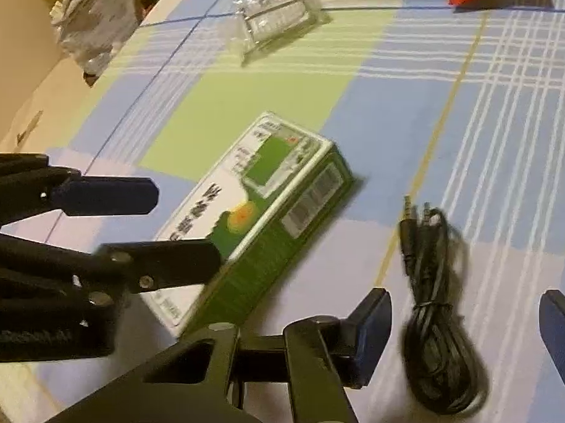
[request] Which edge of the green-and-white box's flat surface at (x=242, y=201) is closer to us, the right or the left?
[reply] The right edge
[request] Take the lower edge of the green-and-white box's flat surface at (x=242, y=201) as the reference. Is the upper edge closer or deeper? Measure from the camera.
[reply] Deeper
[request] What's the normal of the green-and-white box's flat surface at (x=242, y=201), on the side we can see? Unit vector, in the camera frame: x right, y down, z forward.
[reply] [-0.45, -0.52, -0.73]
